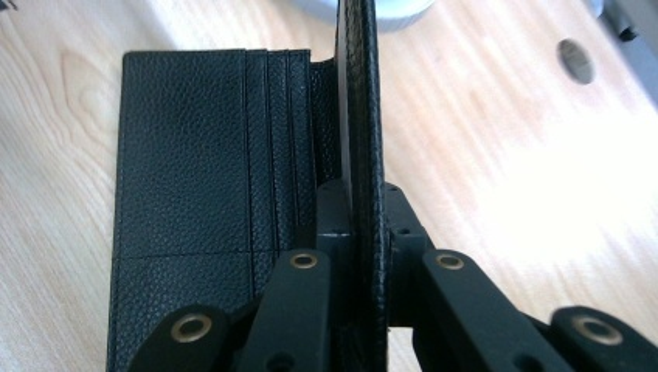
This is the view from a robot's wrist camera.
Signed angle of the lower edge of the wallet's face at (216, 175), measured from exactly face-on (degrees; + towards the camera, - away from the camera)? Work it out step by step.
Normal (right, down, forward): [0.16, -0.20, -0.97]
Result: 13

